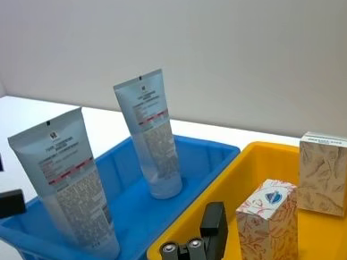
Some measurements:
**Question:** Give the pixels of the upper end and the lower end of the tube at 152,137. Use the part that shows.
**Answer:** 135,73 and 169,197

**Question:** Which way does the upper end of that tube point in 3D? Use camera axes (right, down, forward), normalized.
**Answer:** x=-0.20, y=-0.93, z=-0.32

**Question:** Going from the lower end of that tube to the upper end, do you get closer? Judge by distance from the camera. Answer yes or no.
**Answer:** yes

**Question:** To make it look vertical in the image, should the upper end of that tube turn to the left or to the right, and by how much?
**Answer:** turn it 15 degrees to the right

